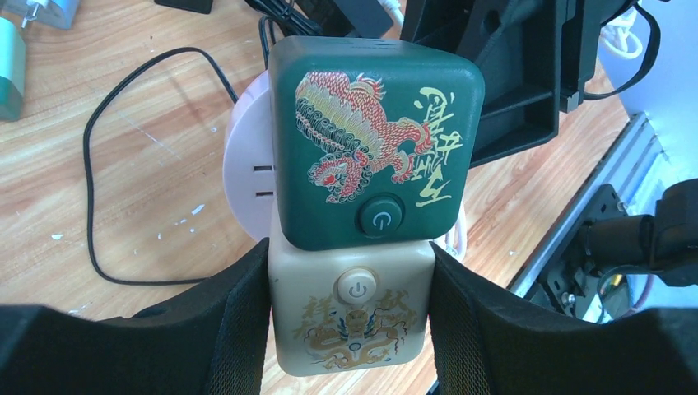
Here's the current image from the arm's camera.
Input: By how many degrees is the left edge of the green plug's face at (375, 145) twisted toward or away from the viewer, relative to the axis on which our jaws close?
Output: 10 degrees toward.
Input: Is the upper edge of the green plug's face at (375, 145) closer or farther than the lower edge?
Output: Closer.
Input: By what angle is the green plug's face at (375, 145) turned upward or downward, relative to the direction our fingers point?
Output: 26 degrees up.
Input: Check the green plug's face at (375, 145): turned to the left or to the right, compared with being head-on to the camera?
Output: Right.
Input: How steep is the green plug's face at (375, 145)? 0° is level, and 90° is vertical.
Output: 39 degrees.
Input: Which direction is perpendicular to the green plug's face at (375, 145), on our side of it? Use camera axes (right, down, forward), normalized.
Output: (0.15, 0.39, -0.91)
